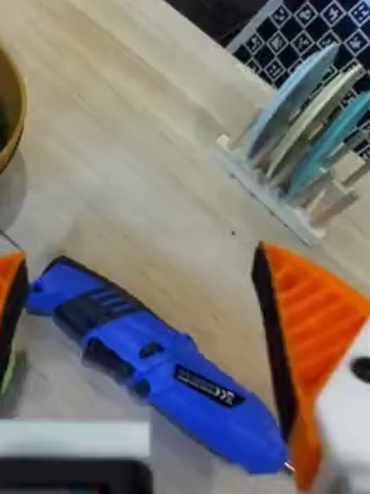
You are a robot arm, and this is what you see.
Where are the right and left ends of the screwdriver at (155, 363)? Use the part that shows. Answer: (281, 468) and (43, 269)
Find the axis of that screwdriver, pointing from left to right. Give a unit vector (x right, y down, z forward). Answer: x=0.78, y=0.62, z=-0.01
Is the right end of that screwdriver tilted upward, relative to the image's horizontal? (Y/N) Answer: N
